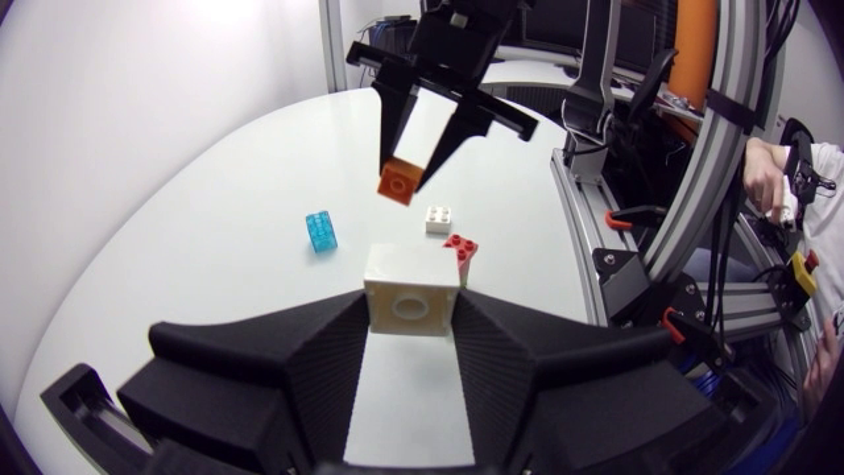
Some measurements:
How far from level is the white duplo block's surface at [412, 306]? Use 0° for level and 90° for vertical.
79 degrees
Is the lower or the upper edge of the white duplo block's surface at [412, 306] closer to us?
The upper edge
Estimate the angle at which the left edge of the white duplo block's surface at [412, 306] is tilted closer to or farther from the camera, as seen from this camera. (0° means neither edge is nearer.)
Farther from the camera by 7 degrees
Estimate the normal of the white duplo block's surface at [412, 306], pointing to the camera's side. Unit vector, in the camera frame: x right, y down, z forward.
[-0.06, 0.53, -0.84]
